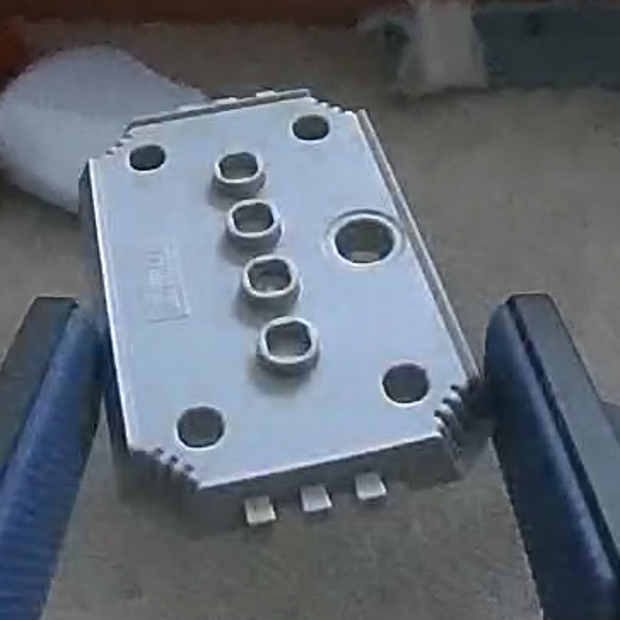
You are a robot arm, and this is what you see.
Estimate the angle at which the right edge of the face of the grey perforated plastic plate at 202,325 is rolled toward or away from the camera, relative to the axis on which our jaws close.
4 deg toward the camera
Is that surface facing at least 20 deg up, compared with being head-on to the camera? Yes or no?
yes
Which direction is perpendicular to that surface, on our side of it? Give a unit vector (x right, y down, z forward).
x=-0.05, y=-0.63, z=-0.78
